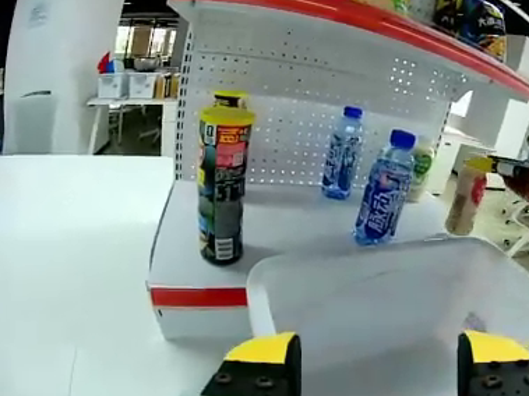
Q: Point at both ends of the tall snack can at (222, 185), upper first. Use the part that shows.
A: (227, 107) and (224, 264)
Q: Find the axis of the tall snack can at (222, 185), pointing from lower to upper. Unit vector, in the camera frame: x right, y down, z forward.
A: x=0.08, y=-0.88, z=-0.48
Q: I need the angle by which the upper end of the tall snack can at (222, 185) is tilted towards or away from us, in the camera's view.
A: Towards by 29 deg.
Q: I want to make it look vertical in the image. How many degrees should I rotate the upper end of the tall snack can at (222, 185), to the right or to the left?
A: Turn it left by 1 deg.
